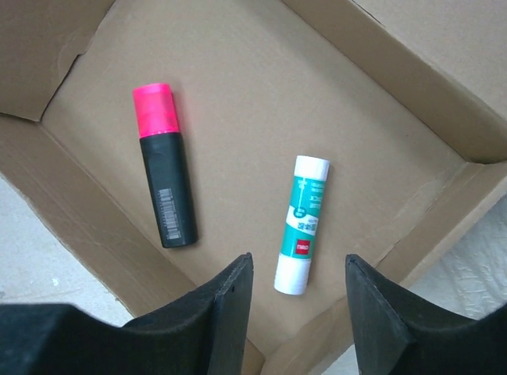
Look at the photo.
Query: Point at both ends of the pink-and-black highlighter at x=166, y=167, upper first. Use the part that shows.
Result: x=149, y=83 and x=182, y=246
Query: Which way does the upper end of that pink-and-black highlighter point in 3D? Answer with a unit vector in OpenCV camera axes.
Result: [-0.19, -0.98, -0.02]
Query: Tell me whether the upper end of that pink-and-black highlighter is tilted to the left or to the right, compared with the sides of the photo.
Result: To the left
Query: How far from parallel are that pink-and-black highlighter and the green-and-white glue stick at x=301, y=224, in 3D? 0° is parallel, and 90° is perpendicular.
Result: 21 degrees
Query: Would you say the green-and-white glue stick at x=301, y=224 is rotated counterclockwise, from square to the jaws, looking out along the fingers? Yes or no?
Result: No
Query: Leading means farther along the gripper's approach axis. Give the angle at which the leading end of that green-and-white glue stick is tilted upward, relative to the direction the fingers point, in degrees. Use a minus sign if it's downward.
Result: 46
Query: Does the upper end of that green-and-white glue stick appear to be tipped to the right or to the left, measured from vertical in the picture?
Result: To the right
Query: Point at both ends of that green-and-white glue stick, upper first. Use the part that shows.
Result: x=314, y=158 and x=287, y=293
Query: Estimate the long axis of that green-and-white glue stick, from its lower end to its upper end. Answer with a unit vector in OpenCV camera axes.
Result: [0.18, -0.98, -0.06]
